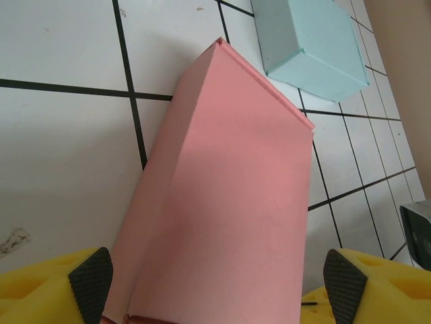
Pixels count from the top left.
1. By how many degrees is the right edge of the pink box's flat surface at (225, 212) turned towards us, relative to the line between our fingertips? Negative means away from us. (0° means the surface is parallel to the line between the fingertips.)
-39
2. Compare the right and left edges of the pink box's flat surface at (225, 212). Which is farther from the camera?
right
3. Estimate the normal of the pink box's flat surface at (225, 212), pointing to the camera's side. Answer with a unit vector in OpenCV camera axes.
x=0.63, y=-0.24, z=-0.74
